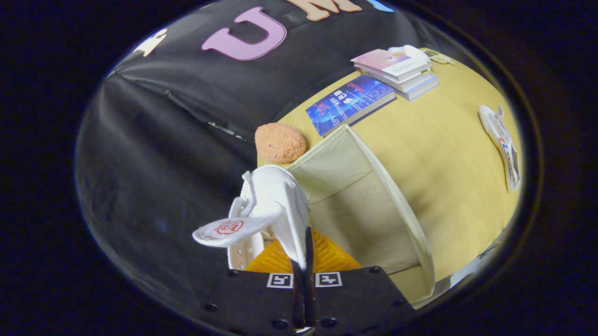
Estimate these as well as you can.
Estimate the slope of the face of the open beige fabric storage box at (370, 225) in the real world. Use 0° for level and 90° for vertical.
3 deg
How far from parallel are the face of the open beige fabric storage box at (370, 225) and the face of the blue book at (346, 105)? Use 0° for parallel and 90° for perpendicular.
2 deg
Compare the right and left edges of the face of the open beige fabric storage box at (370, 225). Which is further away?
The left edge
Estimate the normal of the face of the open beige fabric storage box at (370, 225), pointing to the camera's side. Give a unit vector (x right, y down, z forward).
x=-0.62, y=-0.35, z=-0.70
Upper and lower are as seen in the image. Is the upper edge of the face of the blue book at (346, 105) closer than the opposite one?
No
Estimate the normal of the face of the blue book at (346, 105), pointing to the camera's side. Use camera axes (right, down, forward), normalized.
x=-0.60, y=-0.38, z=-0.70
